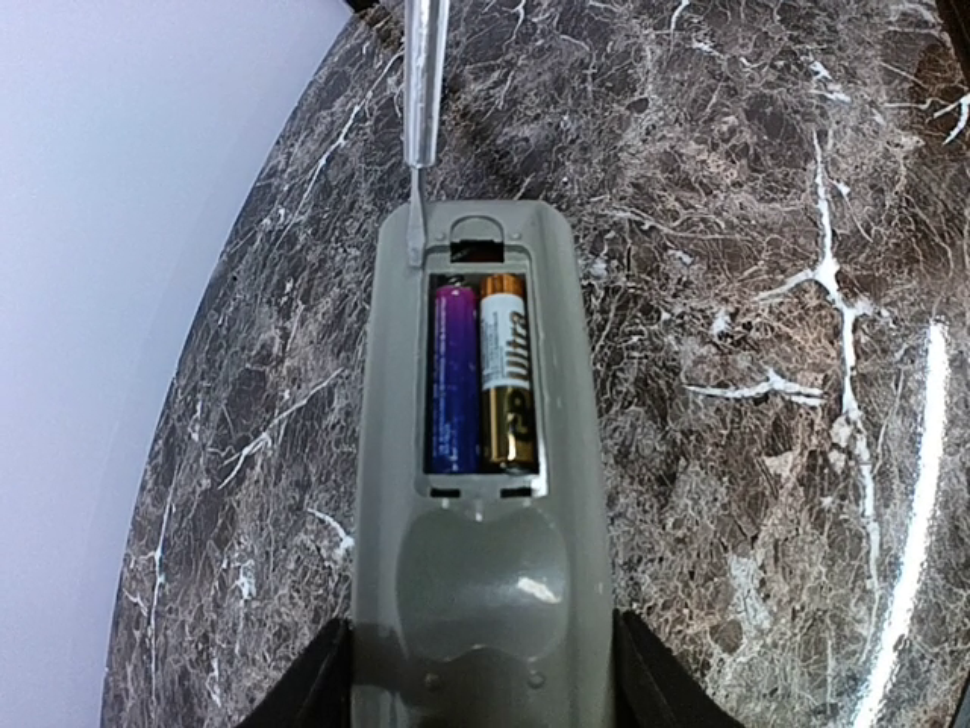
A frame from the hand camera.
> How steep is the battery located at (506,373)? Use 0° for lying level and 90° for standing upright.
4°
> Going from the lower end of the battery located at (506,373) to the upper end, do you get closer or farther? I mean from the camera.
Farther
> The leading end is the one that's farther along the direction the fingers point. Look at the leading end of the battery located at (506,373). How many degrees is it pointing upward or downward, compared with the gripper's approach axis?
Up by 39°
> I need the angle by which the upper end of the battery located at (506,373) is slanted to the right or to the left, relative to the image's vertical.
Left by 3°
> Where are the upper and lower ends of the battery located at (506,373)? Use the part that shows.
(500,274) and (512,472)
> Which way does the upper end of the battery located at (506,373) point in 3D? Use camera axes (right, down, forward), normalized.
x=-0.04, y=-0.89, z=0.45
